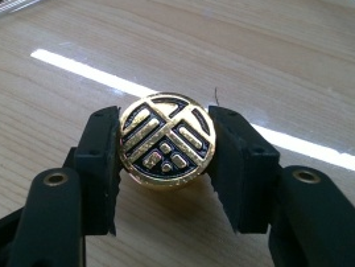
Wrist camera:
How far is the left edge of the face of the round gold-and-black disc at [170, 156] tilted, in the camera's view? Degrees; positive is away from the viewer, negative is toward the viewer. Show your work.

Normal (right, down, forward): (-0.03, -0.25, -0.97)
Result: 3

